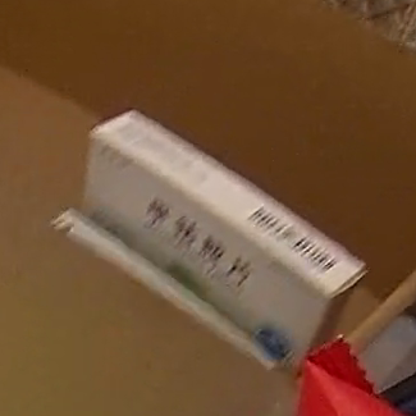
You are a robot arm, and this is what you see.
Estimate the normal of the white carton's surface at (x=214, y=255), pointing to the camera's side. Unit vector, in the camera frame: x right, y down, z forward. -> (-0.56, 0.32, -0.77)
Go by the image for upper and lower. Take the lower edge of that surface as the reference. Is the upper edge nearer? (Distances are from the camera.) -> Yes
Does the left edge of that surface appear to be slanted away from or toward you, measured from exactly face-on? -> Away
